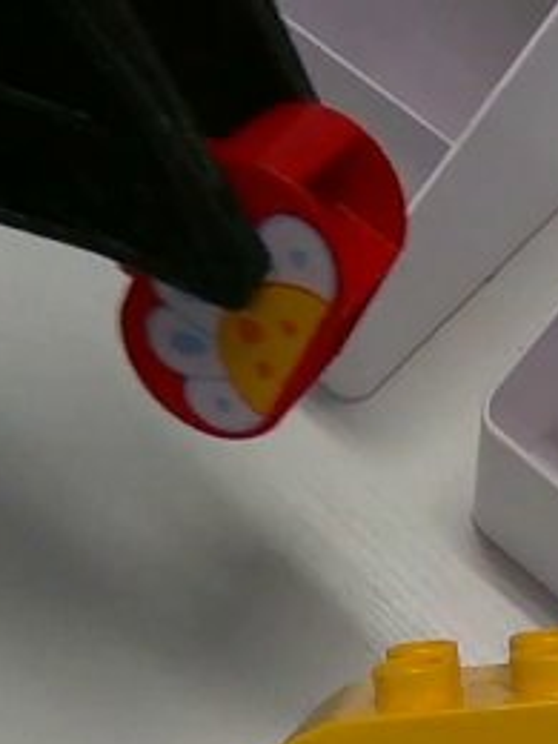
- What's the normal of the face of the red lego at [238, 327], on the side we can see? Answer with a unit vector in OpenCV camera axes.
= [-0.41, 0.47, -0.78]
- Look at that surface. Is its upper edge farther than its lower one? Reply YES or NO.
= NO
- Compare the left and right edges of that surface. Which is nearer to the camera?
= The right edge.
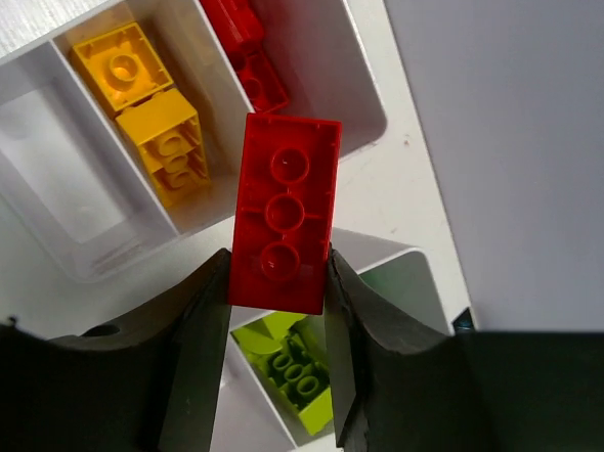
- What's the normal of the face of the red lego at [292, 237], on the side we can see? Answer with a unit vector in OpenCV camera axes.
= [0.04, -0.02, -1.00]
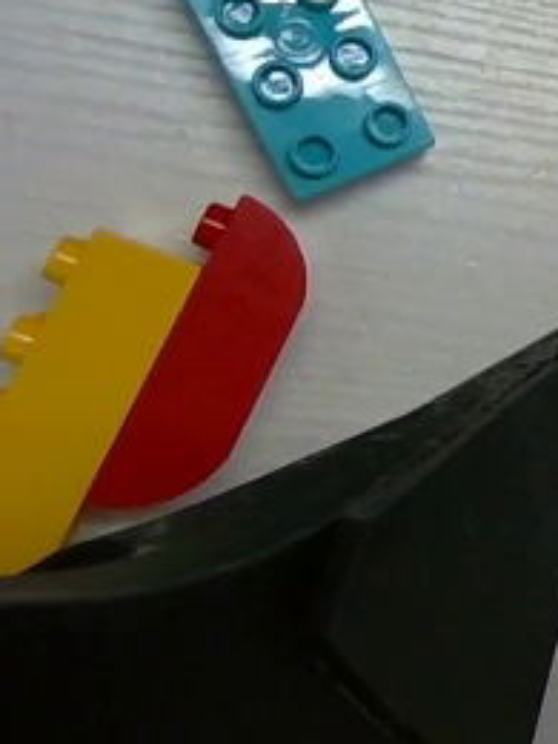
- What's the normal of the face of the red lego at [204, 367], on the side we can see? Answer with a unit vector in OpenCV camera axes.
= [0.00, 0.06, -1.00]
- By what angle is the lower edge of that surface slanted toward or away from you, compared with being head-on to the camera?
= 3° away from me.
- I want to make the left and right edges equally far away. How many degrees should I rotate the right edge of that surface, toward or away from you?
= Turn it 3° away from me.
